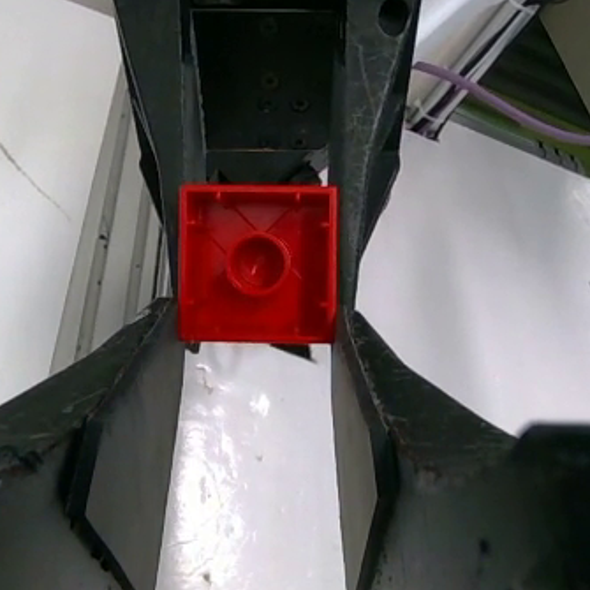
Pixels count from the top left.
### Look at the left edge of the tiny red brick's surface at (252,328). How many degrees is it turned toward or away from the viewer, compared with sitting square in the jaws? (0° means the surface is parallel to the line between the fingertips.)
0 deg

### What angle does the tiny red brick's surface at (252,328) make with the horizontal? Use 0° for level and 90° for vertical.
46 deg

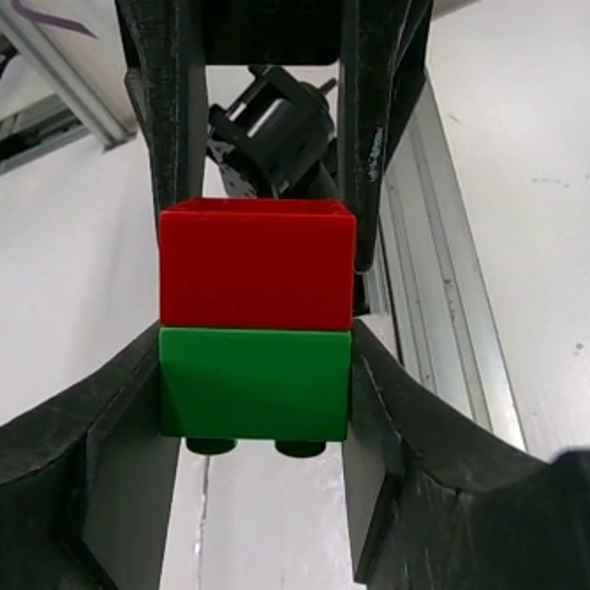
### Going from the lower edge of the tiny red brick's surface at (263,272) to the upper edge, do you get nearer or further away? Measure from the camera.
nearer

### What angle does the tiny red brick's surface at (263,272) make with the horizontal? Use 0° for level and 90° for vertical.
56 deg

